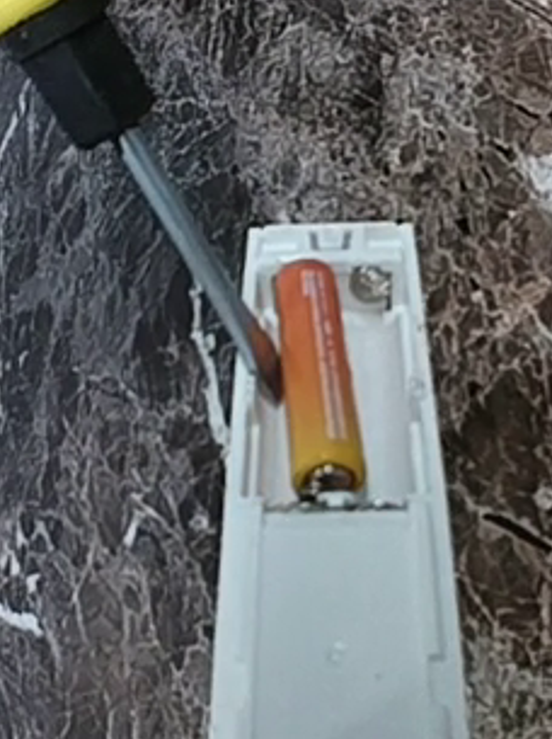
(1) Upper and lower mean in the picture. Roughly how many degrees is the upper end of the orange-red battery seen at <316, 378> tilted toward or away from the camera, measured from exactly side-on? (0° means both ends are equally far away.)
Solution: 42° away from the camera.
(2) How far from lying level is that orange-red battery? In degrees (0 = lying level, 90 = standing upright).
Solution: 20°.
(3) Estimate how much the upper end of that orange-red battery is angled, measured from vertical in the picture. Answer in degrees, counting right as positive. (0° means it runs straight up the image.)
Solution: -8
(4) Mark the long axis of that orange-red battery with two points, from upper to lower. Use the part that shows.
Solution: <299, 261> and <332, 494>
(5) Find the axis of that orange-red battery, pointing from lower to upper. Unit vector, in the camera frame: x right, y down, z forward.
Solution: [-0.07, -0.74, 0.66]
